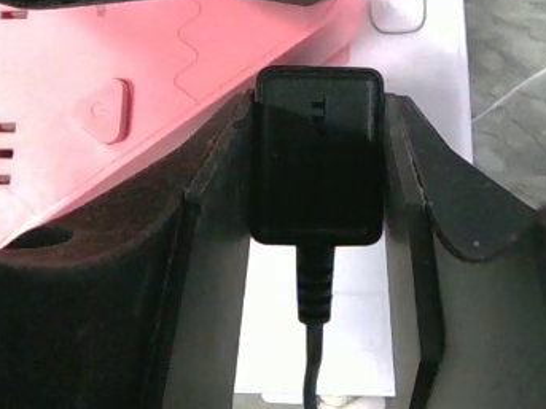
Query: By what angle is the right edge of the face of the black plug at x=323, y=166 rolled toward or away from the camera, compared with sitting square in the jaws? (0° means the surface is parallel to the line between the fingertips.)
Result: 2° away
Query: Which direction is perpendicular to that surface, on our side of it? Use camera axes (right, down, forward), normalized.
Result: (-0.08, 0.01, -1.00)
